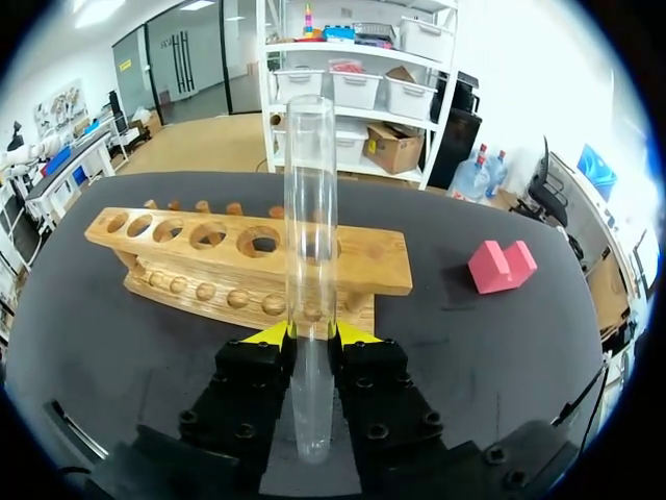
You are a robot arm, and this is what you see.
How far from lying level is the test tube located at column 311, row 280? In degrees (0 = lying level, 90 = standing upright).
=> 36 deg
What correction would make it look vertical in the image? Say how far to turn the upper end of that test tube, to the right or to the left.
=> 0 deg
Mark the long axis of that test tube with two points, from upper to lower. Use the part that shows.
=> column 313, row 94 and column 313, row 462
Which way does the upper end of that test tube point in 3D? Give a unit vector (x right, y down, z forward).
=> [0.00, -1.00, 0.03]
